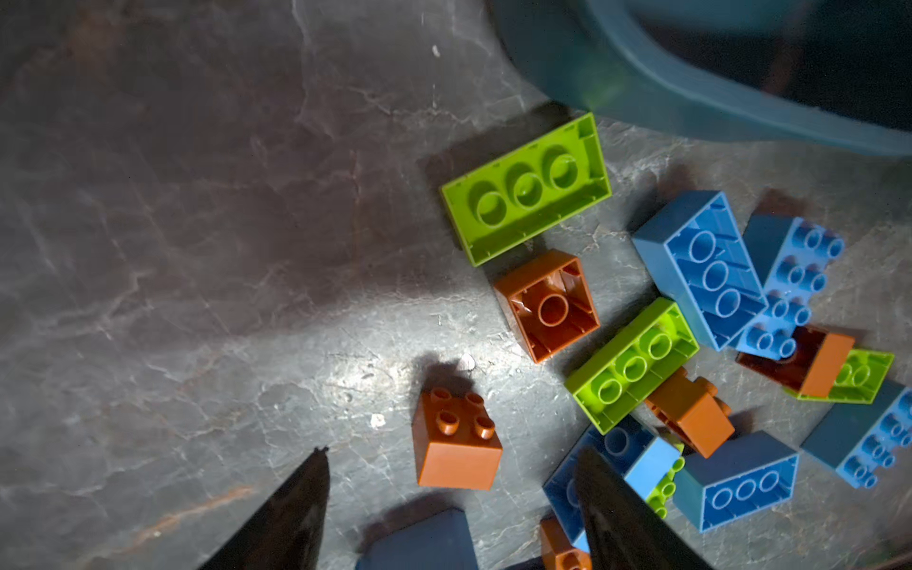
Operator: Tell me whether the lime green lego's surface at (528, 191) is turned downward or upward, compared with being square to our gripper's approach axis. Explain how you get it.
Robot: Normal (right, down, forward): (0.23, 0.23, -0.95)
Fingers: (-0.02, -0.45, 0.89)
Result: up
